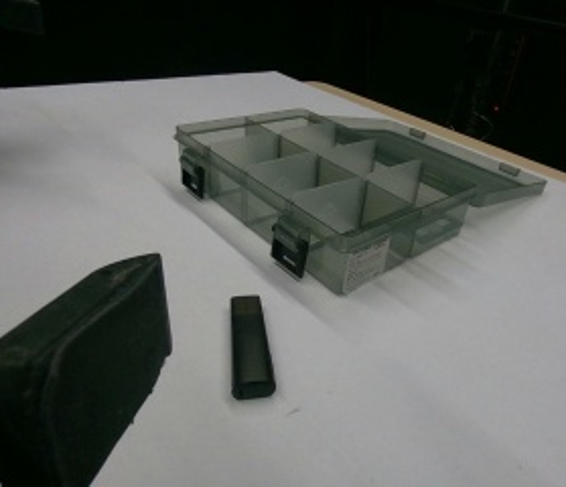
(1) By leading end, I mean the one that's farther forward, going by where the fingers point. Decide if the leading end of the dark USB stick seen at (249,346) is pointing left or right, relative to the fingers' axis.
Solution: left
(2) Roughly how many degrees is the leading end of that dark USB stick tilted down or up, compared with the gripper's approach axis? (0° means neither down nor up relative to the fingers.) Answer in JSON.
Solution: {"direction": "up", "degrees": 14}
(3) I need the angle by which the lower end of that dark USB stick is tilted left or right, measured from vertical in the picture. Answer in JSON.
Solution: {"direction": "right", "degrees": 6}
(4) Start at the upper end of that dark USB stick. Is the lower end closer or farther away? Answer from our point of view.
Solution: closer
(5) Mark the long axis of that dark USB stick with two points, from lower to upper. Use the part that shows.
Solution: (254,398) and (244,295)
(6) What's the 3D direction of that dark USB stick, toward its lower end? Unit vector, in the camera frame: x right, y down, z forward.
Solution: [0.13, 0.52, -0.84]
